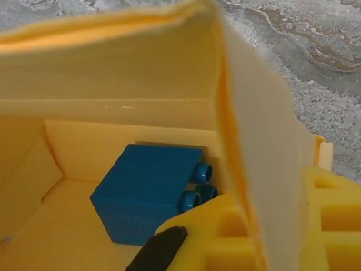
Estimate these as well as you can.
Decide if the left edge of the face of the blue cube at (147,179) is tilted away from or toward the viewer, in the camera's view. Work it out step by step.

Normal (right, down, forward): (-0.28, -0.56, -0.78)
Result: Away from the viewer

